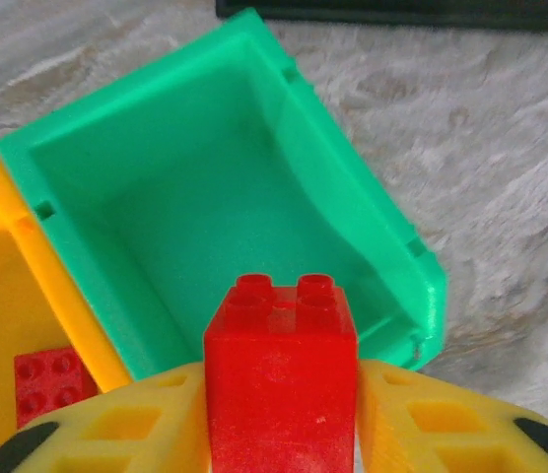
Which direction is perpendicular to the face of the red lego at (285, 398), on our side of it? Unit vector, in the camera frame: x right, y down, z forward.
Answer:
[-0.03, 0.18, -0.98]
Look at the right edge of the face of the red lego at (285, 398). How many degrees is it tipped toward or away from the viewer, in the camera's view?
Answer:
0 deg
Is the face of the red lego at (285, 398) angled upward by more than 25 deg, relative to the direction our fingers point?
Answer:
no
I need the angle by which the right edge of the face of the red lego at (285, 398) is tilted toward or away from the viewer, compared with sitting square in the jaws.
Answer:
0 deg
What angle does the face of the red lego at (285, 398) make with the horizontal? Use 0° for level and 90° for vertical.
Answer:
22 deg
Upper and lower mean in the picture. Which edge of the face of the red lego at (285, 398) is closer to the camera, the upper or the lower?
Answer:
the upper edge
